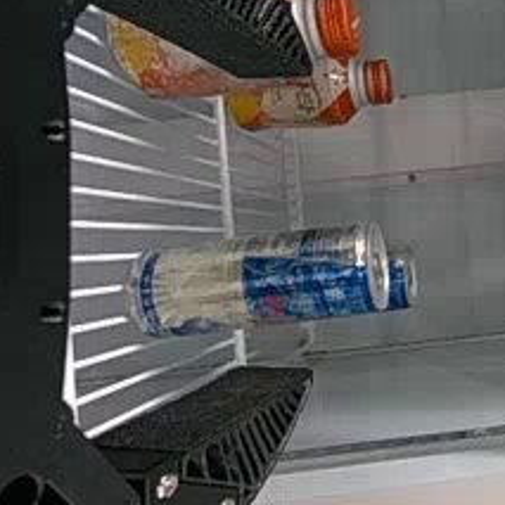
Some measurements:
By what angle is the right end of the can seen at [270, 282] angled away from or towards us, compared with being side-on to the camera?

Towards by 25°

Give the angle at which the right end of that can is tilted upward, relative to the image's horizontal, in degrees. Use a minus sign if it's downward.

7

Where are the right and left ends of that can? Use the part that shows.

[388, 267] and [130, 300]

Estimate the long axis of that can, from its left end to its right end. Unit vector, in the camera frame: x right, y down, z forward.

(0.90, -0.11, -0.43)

